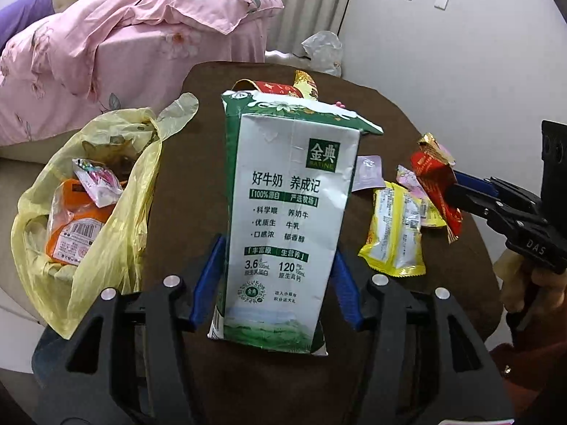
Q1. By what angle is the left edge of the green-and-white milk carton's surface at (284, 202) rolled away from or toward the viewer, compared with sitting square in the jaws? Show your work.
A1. Normal (right, down, forward): x=-0.04, y=0.20, z=-0.98
Line between the fingertips: x=1.00, y=0.00, z=0.06
Result: away by 6°

